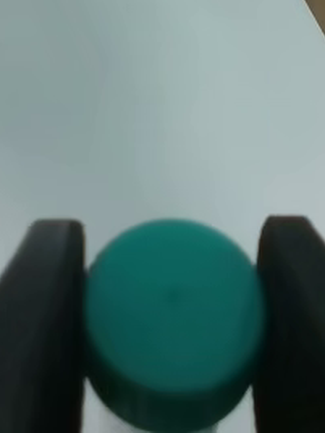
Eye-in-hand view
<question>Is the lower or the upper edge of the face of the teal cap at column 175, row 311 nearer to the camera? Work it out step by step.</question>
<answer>Normal (right, down, forward): (0.04, -0.53, -0.84)
Result: lower</answer>
